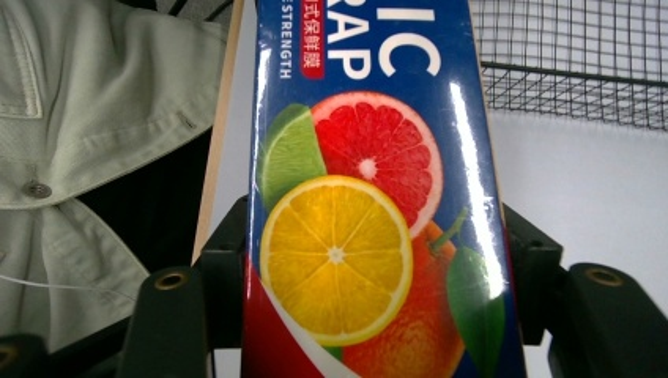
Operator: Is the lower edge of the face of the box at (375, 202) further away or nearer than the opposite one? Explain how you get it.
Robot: Normal (right, down, forward): (-0.02, -0.26, -0.97)
Result: nearer
